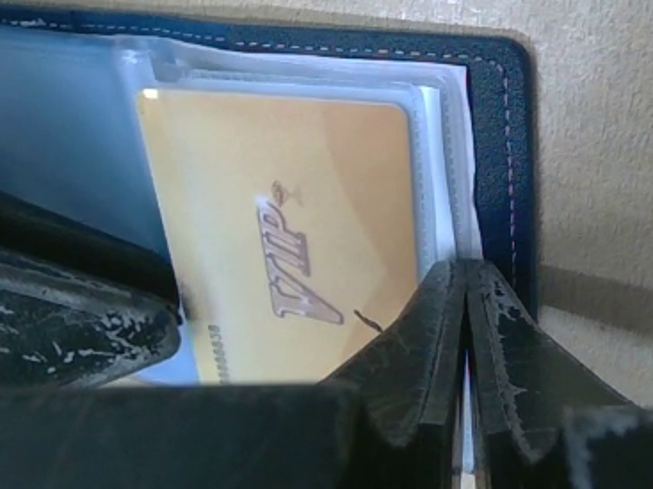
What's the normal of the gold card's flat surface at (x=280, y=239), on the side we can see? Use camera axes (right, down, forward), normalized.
x=-0.42, y=0.50, z=-0.76

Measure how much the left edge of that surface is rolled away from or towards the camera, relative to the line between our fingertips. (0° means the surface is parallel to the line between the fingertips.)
away from the camera by 15°

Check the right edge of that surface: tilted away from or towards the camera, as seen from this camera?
towards the camera

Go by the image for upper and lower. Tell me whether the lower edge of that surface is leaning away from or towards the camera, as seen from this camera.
away from the camera

